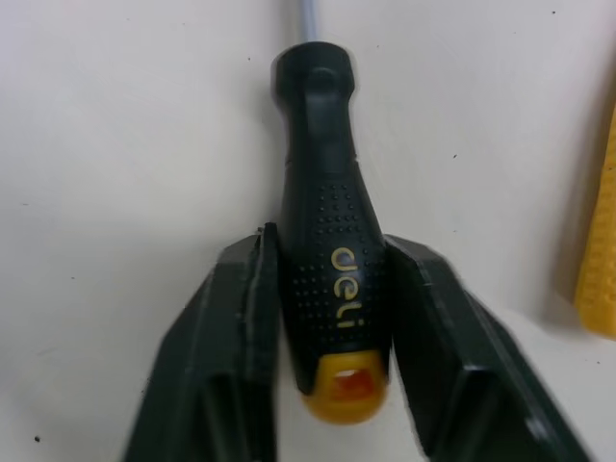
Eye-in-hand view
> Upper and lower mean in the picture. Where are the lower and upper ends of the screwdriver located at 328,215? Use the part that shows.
351,423 and 304,0
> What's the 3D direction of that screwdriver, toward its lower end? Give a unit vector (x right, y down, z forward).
(0.09, 0.97, -0.23)
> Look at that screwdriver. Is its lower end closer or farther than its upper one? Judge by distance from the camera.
Closer.
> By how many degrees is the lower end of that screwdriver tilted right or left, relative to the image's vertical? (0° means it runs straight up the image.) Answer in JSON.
{"direction": "right", "degrees": 6}
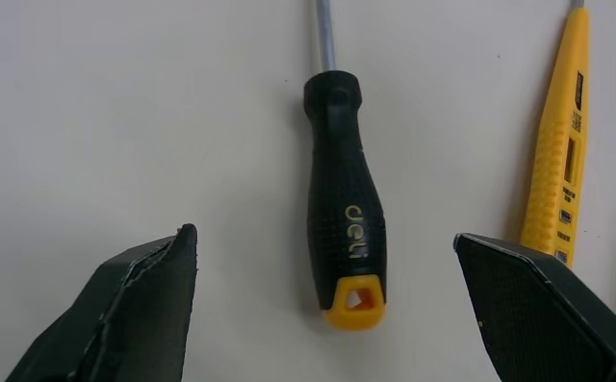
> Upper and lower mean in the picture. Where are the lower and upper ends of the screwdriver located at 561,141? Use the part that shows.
544,262 and 581,0
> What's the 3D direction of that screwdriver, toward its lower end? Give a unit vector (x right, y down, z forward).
(-0.29, 0.90, -0.33)
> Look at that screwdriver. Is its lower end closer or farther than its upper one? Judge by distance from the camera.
Closer.
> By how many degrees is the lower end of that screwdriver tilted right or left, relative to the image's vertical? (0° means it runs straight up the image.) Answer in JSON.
{"direction": "left", "degrees": 8}
